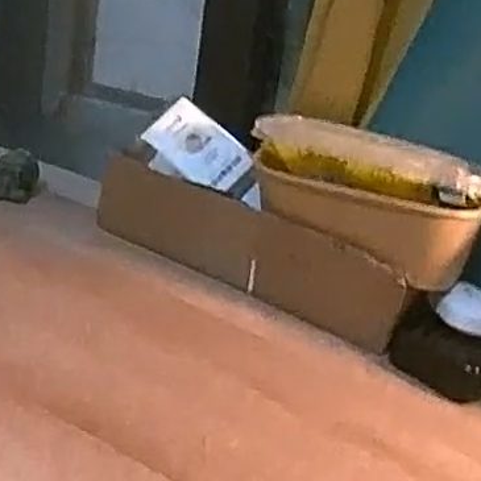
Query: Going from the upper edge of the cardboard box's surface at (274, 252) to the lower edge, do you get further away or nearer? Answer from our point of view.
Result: Further away
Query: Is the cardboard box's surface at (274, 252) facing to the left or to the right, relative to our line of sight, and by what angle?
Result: To the left by 28 degrees
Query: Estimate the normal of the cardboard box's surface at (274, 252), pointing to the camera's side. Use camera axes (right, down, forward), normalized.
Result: (-0.48, 0.30, -0.83)
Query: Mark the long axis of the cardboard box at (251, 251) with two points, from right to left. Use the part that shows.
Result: (398, 323) and (99, 185)
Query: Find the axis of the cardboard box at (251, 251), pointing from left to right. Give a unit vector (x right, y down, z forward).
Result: (0.85, 0.37, -0.37)
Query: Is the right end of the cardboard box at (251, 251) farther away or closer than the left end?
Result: Closer
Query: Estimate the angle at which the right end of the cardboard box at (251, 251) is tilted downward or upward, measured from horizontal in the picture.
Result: Downward by 25 degrees
